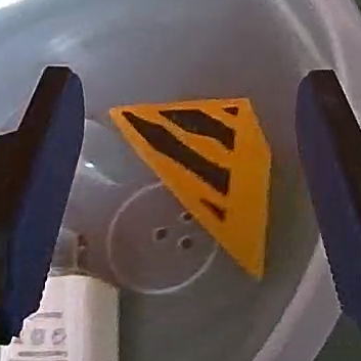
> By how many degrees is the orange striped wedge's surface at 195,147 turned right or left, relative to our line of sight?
Left by 17°.
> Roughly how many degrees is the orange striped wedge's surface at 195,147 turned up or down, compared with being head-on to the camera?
Up by 31°.
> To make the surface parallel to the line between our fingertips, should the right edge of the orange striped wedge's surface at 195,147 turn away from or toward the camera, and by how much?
Turn it away from the camera by 16°.
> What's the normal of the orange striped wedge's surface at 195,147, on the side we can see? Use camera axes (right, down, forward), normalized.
x=-0.28, y=-0.45, z=-0.85
